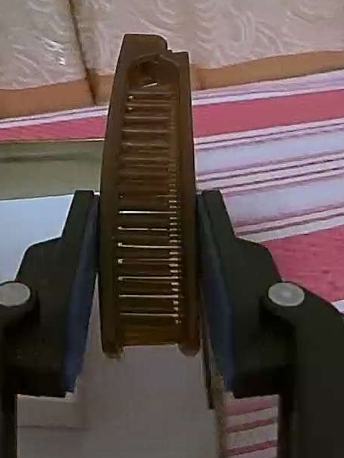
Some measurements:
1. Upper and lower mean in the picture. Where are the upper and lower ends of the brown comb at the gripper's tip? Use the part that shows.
column 149, row 34 and column 146, row 356
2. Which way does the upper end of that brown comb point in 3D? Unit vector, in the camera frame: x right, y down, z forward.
[-0.02, -0.92, 0.39]
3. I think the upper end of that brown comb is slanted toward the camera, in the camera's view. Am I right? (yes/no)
No.
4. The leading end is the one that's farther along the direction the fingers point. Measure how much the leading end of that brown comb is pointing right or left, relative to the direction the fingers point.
1 deg right.
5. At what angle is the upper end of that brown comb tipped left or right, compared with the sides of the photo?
0 deg.
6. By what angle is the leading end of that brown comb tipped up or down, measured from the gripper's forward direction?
34 deg up.
